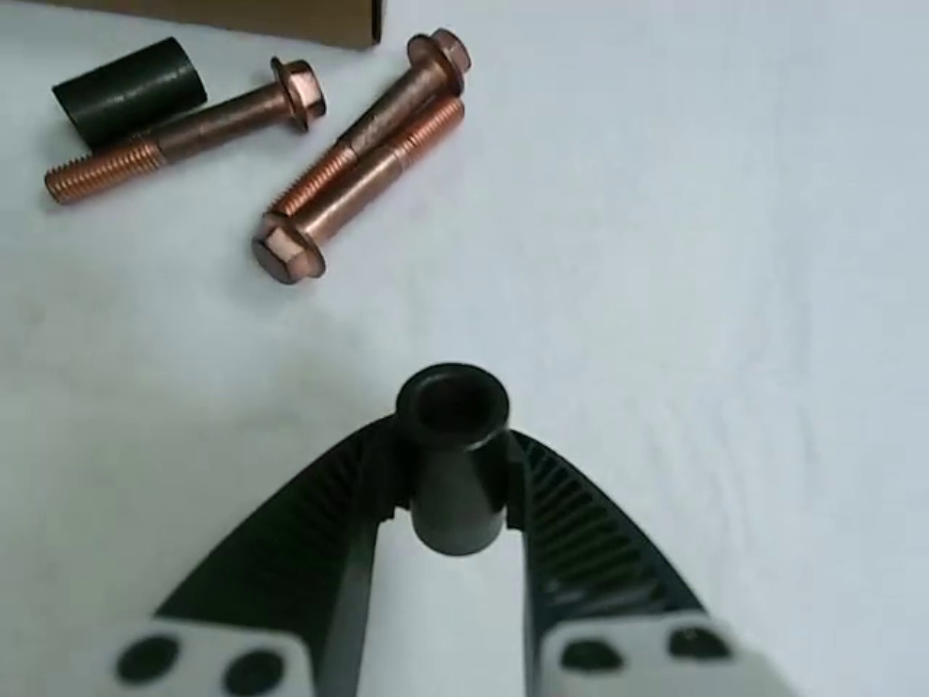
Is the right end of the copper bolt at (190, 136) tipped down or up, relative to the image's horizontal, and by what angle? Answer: Up by 21 degrees
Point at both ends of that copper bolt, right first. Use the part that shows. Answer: (320, 87) and (49, 191)
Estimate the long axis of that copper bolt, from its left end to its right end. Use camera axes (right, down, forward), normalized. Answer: (0.90, -0.42, 0.14)
